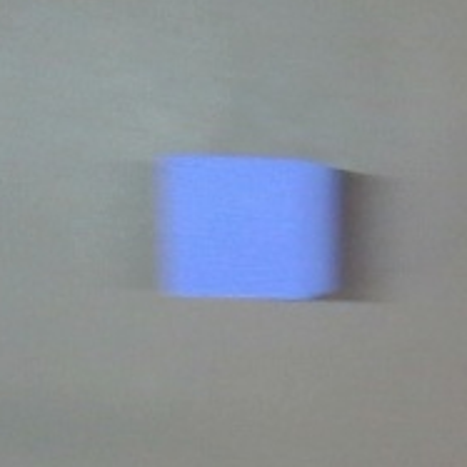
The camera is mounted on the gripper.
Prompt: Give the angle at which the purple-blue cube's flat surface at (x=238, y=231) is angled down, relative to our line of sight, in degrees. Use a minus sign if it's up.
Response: 3

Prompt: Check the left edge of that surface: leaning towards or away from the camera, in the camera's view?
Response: away

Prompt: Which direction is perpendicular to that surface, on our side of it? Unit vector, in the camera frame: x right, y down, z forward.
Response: (-0.25, 0.05, -0.97)

